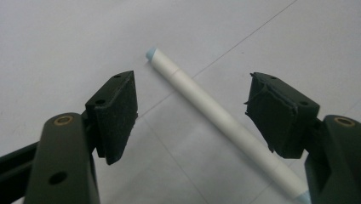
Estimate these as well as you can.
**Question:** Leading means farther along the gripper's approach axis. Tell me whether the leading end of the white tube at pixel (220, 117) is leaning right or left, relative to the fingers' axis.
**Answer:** left

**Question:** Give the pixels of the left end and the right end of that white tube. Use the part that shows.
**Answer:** (148, 51) and (311, 201)

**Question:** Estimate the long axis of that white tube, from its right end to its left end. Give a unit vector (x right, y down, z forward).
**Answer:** (-0.71, -0.68, 0.19)

